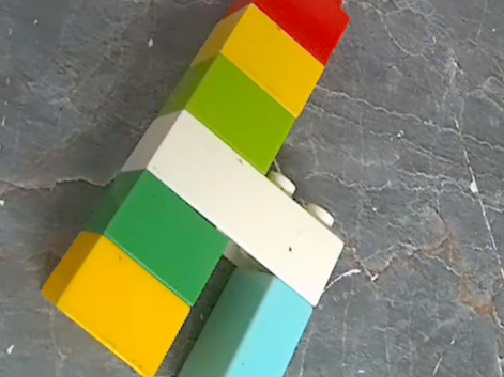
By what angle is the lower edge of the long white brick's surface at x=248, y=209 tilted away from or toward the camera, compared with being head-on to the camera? 0°
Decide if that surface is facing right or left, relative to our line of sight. right
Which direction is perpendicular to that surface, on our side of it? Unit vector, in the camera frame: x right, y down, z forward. [0.39, -0.02, -0.92]
